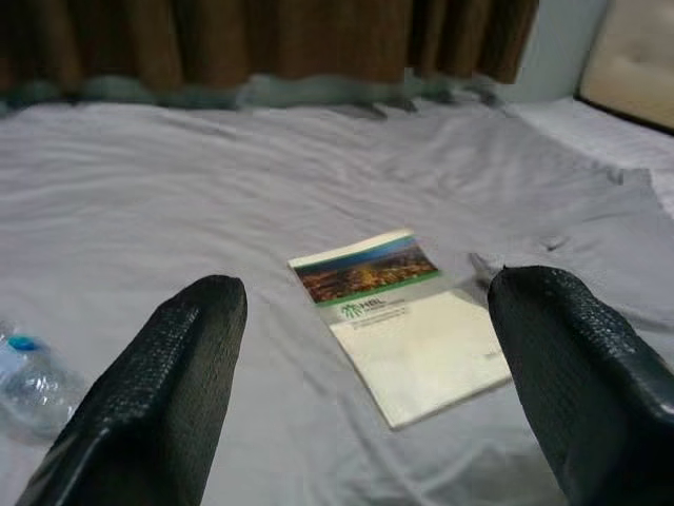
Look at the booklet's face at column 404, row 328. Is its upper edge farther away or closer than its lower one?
farther away
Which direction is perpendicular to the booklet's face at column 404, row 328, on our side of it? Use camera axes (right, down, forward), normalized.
(0.05, -0.81, -0.59)
